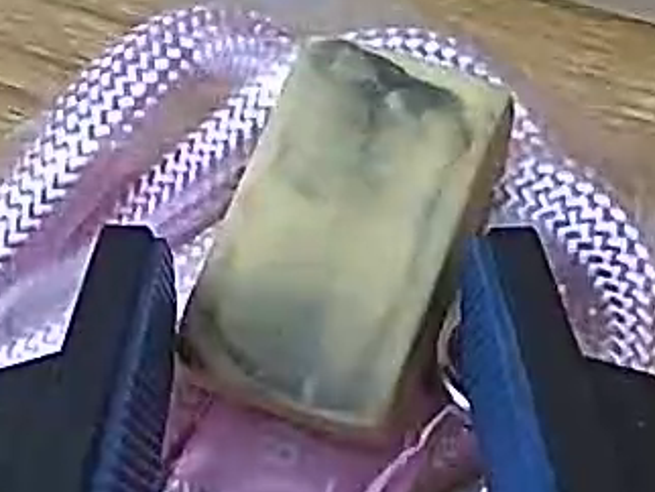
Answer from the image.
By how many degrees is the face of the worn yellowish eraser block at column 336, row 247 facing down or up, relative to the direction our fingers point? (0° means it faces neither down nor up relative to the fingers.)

40 degrees up.

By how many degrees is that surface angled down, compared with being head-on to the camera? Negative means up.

-13

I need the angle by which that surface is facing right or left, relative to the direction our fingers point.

10 degrees left.

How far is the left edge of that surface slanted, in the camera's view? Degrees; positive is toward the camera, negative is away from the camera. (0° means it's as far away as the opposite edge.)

-6

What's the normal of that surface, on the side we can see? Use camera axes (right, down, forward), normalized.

[-0.11, -0.22, -0.97]

